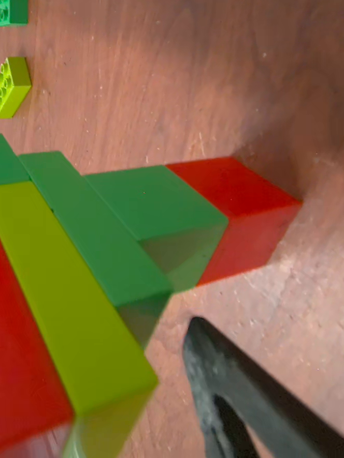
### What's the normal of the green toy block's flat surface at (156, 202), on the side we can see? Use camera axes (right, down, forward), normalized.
[0.32, -0.76, -0.57]

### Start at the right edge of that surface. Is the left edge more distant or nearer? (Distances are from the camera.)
nearer

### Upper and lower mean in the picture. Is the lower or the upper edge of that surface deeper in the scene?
upper

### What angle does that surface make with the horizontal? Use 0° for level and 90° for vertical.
89 degrees

